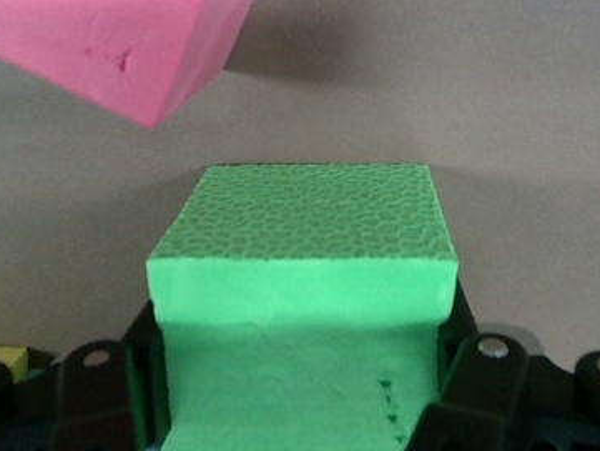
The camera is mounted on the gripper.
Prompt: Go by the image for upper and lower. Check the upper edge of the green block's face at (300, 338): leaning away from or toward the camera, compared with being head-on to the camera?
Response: Toward the camera

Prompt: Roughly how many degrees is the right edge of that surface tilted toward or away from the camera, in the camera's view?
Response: 6 degrees toward the camera

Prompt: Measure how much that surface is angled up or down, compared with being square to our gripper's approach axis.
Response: 2 degrees down

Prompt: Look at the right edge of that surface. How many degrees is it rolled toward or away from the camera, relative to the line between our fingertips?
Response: 1 degree toward the camera

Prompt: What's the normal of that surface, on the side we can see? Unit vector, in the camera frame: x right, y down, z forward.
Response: [-0.09, 0.39, -0.91]

